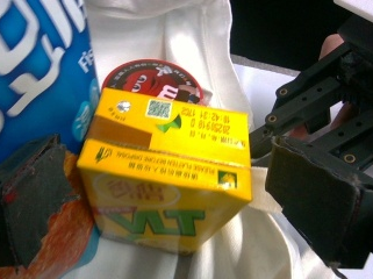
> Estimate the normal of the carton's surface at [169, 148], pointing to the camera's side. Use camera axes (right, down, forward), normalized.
(0.18, -0.53, -0.83)
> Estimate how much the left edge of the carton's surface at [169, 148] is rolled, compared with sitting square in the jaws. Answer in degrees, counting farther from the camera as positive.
-2
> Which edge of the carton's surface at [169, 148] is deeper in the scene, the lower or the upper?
The upper edge
